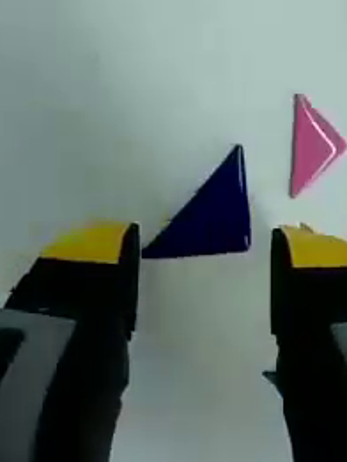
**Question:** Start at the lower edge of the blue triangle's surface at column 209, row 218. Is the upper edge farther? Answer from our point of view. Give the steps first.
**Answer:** Normal (right, down, forward): (-0.10, 0.32, -0.94)
Result: No

